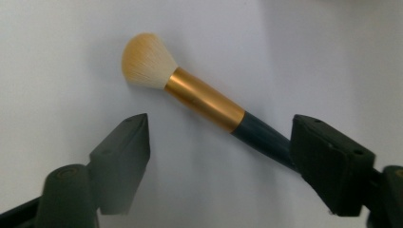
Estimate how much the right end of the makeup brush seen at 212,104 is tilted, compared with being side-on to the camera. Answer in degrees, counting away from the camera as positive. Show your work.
Ends: right 300,161; left 125,48
Axis, left to right (right, down, forward): x=0.83, y=0.53, z=0.16
Result: 13
